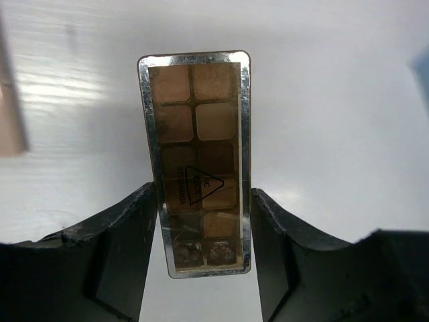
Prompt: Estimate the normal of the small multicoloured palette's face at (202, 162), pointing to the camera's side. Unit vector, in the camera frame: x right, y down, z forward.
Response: (0.06, 0.33, -0.94)

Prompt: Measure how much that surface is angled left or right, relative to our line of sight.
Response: 1 deg right

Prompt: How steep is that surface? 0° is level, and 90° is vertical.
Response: 15 deg

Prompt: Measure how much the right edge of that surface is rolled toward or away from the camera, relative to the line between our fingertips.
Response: 4 deg away

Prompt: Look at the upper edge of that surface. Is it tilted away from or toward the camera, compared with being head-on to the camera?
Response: toward

